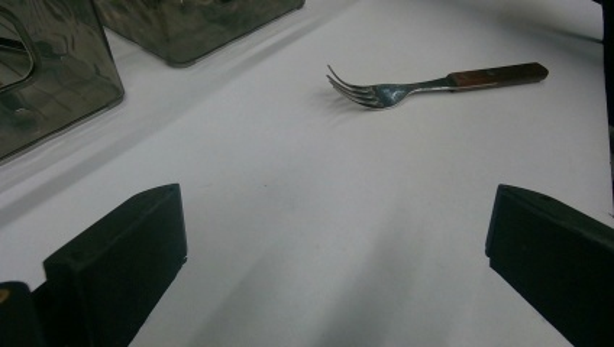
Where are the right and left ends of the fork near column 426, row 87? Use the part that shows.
column 548, row 69 and column 330, row 101
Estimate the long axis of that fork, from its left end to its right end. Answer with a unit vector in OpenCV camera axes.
[0.93, -0.21, 0.31]
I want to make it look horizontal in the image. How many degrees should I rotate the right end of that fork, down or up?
Turn it 8° down
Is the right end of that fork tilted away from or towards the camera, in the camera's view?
Away
